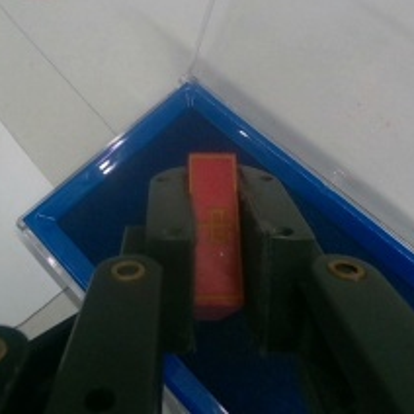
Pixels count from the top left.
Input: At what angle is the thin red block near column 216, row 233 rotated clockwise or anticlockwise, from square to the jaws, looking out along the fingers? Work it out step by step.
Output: Ends: upper column 212, row 152; lower column 219, row 319
Axis, lower to upper (right, down, forward): x=-0.03, y=-0.94, z=0.35
Fingers: x=-0.08, y=-0.37, z=0.93
Result: 0°
